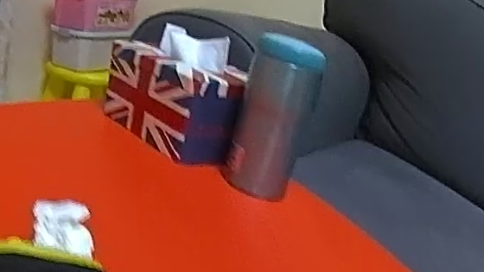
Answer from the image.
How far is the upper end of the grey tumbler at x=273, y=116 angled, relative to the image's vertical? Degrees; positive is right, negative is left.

15

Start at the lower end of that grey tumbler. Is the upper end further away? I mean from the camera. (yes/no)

no

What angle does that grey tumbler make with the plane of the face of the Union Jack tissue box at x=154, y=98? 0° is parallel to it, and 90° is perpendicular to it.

0 degrees

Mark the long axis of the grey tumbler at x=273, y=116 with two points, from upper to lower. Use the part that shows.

x=293, y=38 and x=251, y=194

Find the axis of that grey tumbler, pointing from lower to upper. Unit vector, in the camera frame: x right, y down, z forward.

x=0.26, y=-0.92, z=-0.28

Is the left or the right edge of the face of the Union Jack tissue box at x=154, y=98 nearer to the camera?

right

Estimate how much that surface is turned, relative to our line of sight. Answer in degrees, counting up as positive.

0

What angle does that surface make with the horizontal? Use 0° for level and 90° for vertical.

89 degrees

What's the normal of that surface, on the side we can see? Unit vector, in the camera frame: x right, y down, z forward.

x=-0.73, y=0.01, z=-0.69

